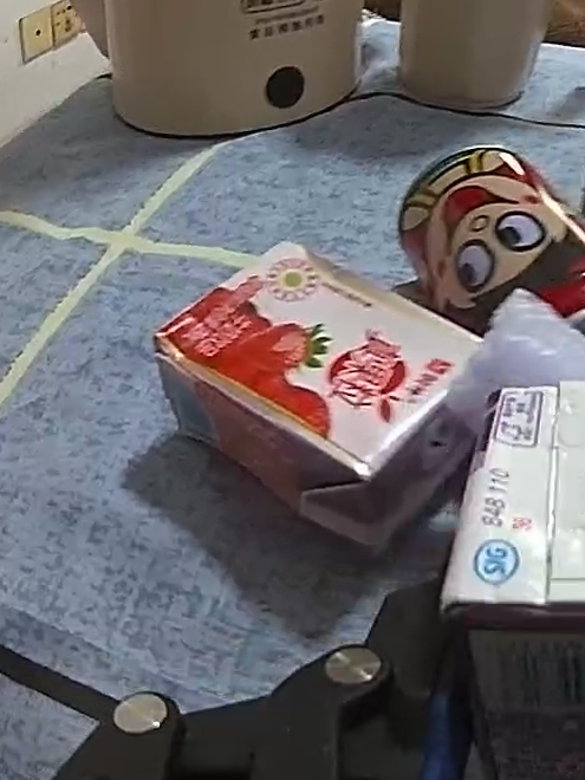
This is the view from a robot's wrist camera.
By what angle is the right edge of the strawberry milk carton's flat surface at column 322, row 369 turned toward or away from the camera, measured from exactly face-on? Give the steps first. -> Normal (right, down, forward): [-0.11, -0.69, -0.72]
Result: 6° toward.
